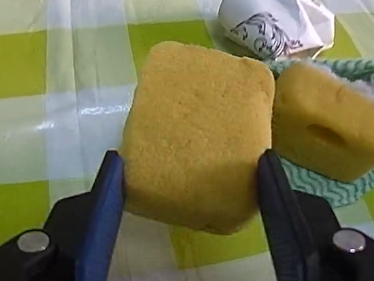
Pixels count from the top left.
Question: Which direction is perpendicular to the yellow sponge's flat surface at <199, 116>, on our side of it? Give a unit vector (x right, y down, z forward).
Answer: (0.10, -0.46, -0.88)

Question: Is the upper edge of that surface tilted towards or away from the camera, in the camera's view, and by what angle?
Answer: 31 deg away

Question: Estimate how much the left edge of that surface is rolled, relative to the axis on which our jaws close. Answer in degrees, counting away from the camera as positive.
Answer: -5

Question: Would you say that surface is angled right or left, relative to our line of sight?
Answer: Right

